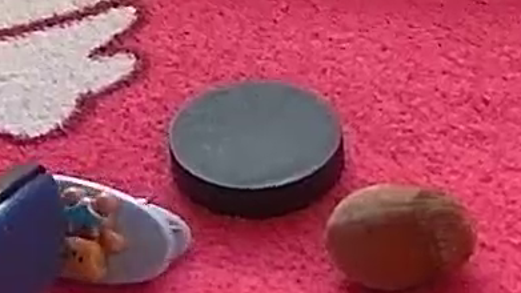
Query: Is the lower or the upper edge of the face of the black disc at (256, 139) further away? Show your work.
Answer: Normal (right, down, forward): [-0.08, -0.77, -0.63]
Result: the upper edge
